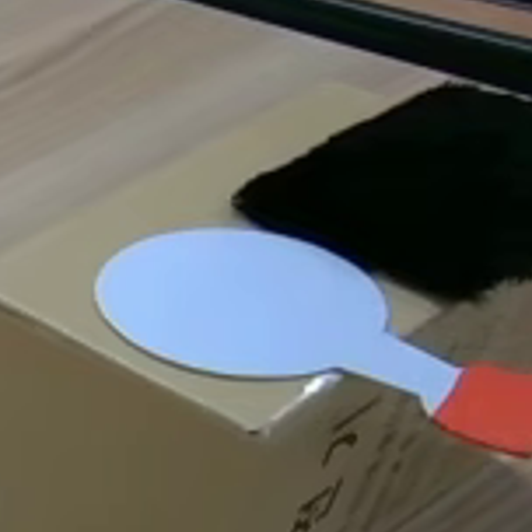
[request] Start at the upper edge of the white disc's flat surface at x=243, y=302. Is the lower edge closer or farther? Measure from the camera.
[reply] closer
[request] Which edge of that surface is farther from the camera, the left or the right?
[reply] right
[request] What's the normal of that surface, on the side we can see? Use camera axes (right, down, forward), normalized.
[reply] x=0.24, y=-0.80, z=-0.55
